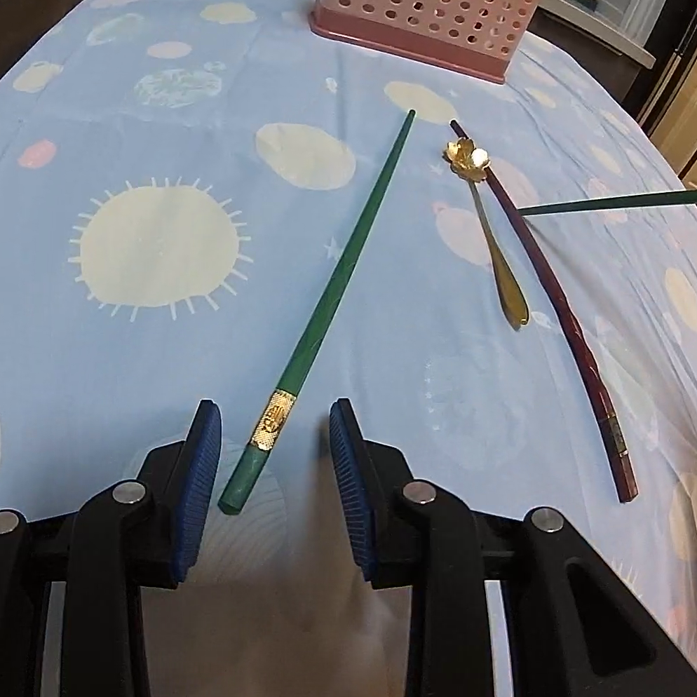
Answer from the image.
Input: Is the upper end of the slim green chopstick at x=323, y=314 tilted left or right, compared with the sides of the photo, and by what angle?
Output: Right by 25 deg.
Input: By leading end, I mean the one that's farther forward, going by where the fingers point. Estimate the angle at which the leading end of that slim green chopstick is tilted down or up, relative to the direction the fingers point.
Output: Up by 38 deg.
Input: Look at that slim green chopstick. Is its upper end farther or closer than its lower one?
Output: Farther.
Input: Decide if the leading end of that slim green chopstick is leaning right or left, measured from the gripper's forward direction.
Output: Right.
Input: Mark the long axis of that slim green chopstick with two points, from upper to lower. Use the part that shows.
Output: x=412, y=111 and x=226, y=513
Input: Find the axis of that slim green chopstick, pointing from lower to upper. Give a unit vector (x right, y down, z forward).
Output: [0.32, -0.79, 0.52]
